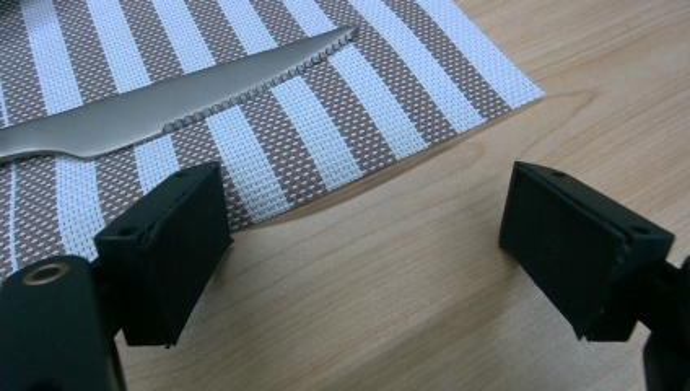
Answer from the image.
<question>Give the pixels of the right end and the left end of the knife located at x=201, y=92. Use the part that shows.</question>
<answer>x=358, y=35 and x=1, y=164</answer>
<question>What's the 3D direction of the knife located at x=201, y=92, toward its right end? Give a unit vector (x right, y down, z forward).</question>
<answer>x=0.89, y=-0.41, z=0.19</answer>
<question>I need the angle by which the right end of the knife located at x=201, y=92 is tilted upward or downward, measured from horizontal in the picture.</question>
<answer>up by 20°</answer>
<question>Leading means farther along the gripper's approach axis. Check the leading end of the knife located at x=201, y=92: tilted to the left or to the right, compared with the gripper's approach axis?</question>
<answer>right</answer>
